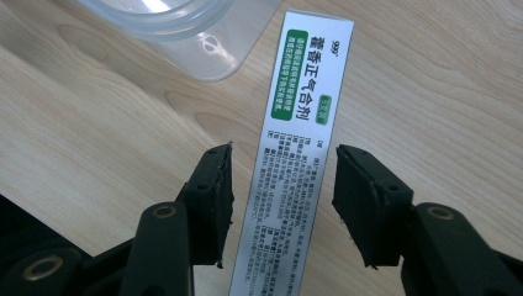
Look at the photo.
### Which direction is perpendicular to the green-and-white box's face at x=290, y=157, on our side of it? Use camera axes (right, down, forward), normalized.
x=-0.04, y=0.00, z=-1.00

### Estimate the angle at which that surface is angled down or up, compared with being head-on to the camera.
2 deg down.

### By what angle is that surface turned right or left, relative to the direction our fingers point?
3 deg left.

